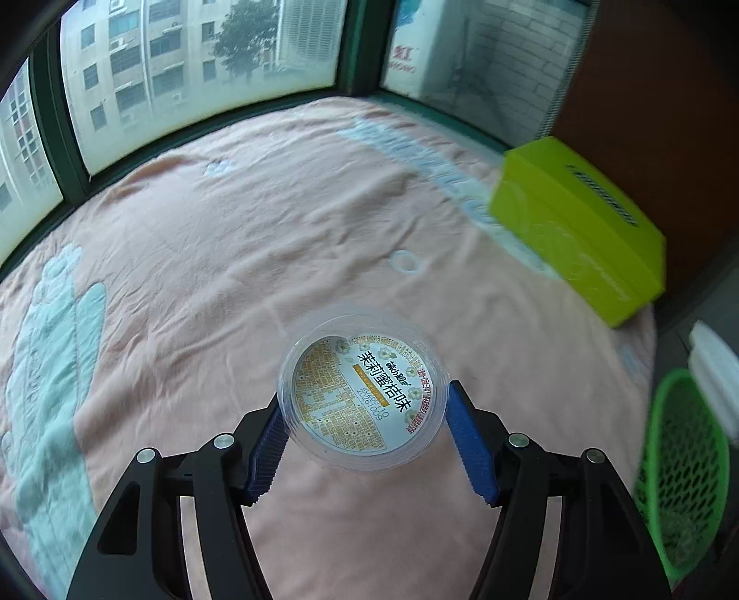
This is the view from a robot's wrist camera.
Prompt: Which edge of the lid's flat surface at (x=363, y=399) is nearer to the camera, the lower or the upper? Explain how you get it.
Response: Normal (right, down, forward): [0.18, -0.59, -0.79]
Result: the lower edge

